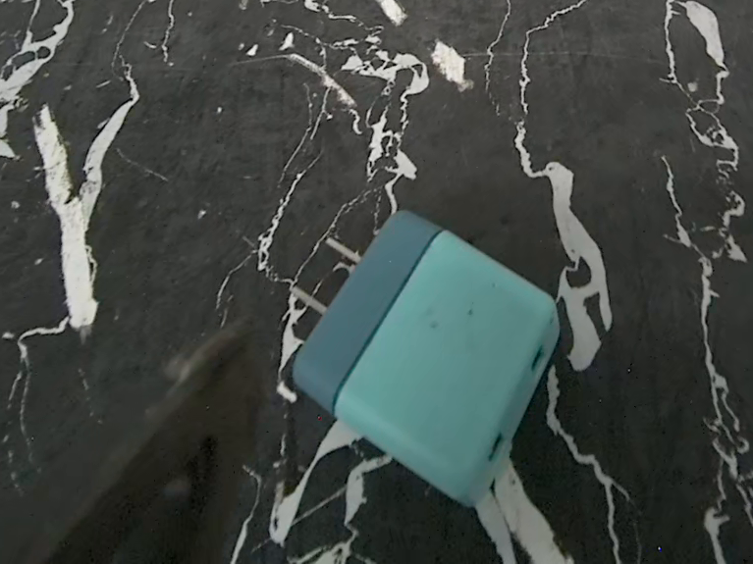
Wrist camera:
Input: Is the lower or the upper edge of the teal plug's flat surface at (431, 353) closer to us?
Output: Lower
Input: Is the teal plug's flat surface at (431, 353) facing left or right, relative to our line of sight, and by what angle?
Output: 11 degrees left
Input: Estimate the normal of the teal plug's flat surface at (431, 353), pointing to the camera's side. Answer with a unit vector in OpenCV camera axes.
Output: [-0.26, -0.31, -0.92]
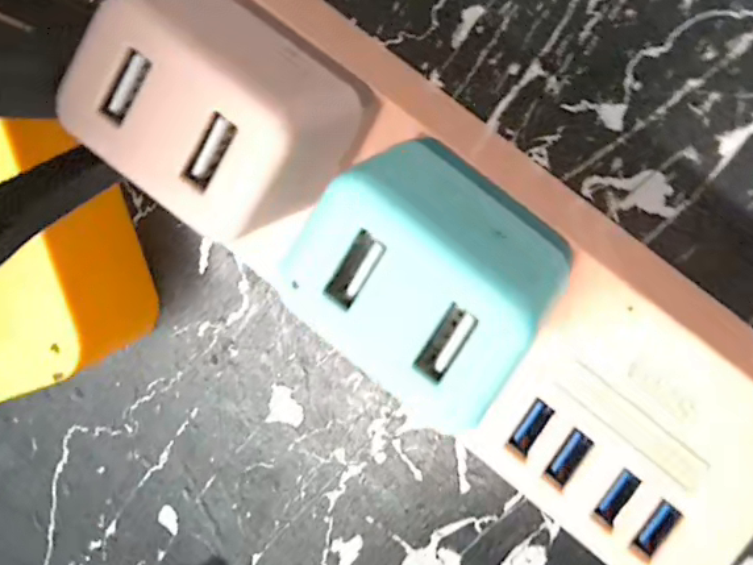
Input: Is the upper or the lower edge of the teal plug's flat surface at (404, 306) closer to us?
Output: Upper
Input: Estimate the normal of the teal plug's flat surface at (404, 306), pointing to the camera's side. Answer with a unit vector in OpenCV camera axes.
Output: [-0.34, 0.31, -0.89]
